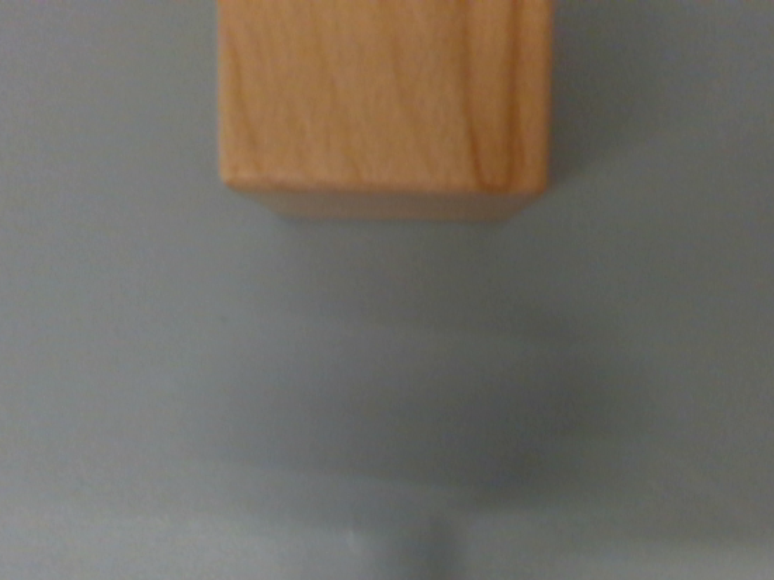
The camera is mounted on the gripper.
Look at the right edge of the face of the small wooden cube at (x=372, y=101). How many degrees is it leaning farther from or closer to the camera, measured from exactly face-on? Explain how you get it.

Normal (right, down, forward): (-0.03, 0.03, -1.00)
Result: closer by 2°

